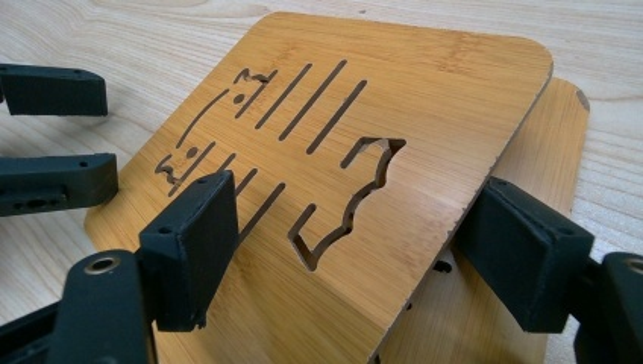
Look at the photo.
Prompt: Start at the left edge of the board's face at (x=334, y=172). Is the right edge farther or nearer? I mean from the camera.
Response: Nearer.

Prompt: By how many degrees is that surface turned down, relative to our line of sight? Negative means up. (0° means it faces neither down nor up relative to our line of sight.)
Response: -31

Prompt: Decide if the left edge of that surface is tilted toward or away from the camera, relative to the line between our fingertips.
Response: Away.

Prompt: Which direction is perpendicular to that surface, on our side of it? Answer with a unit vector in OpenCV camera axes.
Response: [-0.37, -0.46, -0.81]

